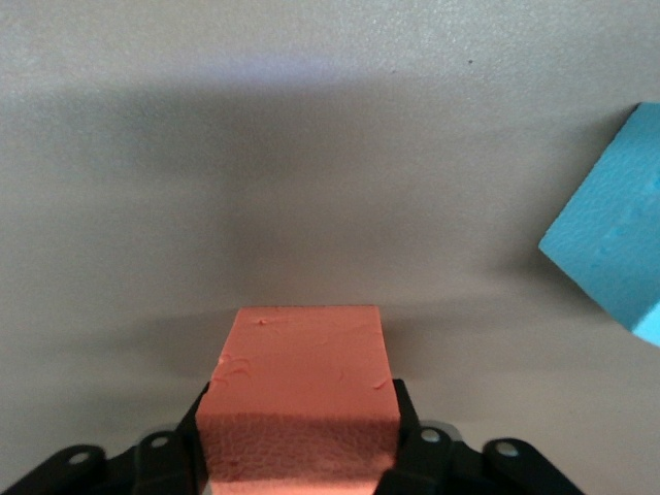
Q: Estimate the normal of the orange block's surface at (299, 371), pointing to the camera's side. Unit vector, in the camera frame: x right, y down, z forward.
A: x=-0.01, y=-0.92, z=-0.39
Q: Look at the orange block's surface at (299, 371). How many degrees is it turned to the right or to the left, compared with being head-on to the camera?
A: Left by 4 degrees
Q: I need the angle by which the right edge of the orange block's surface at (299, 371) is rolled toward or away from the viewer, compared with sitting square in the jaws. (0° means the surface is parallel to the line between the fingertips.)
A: 0 degrees
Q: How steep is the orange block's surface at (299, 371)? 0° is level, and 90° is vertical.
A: 90 degrees
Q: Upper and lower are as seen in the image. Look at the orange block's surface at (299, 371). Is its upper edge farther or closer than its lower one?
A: Farther
